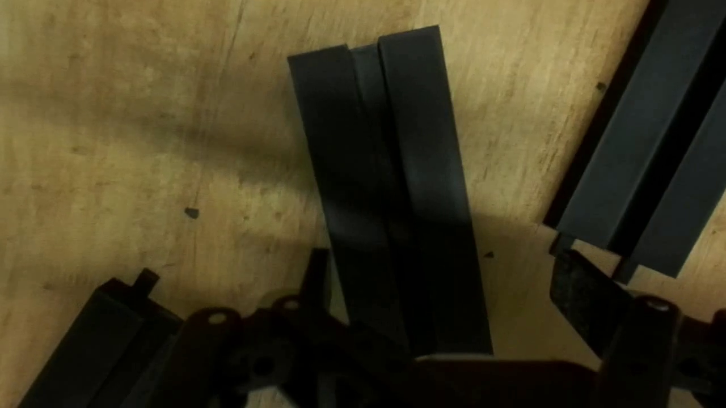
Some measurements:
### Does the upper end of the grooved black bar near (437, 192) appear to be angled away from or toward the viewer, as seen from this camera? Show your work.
Ends: upper (407, 30); lower (468, 354)
Axis, lower to upper (right, down, forward): [-0.21, -0.96, -0.16]
Result: toward

